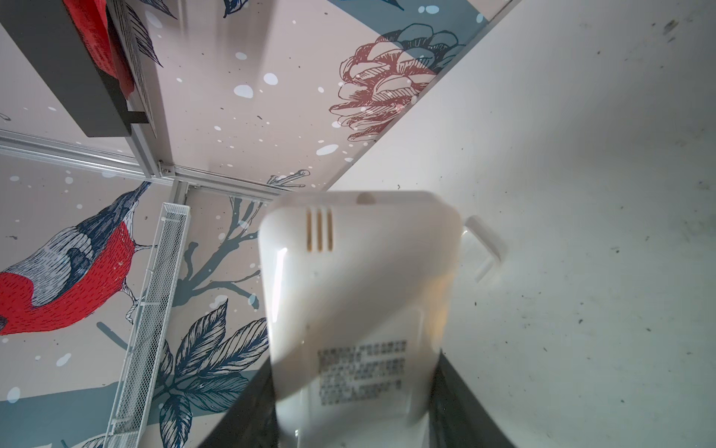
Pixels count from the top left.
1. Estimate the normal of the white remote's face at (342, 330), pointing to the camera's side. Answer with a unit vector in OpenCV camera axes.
x=0.13, y=0.31, z=-0.94
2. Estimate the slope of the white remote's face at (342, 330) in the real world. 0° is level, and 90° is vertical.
74°
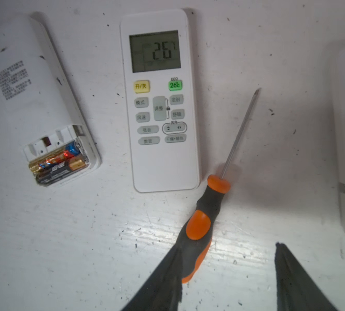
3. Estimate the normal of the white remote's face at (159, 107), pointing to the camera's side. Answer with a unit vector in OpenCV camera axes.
x=-0.35, y=0.04, z=-0.93
